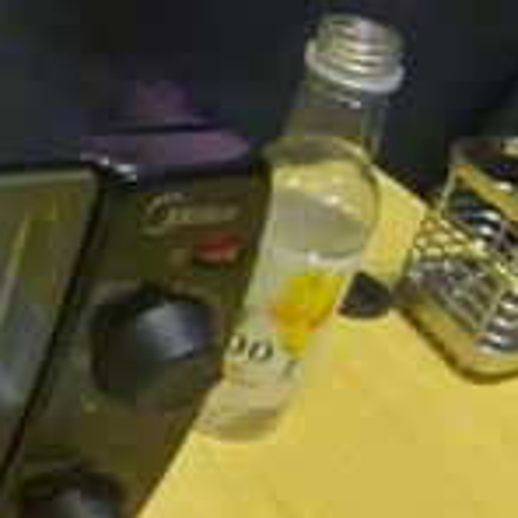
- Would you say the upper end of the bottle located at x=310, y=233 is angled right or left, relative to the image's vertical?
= Right.
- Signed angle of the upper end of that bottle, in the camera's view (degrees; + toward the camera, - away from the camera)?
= 14
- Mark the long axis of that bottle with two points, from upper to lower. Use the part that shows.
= x=360, y=16 and x=236, y=444
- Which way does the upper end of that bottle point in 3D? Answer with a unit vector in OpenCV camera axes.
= [0.25, -0.93, -0.26]
